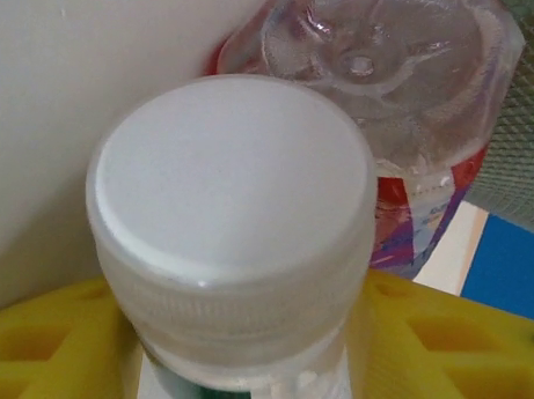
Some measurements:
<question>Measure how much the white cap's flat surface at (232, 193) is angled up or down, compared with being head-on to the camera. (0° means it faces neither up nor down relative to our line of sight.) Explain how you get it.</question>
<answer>Normal (right, down, forward): [0.05, -0.54, -0.84]
Result: 33° up</answer>
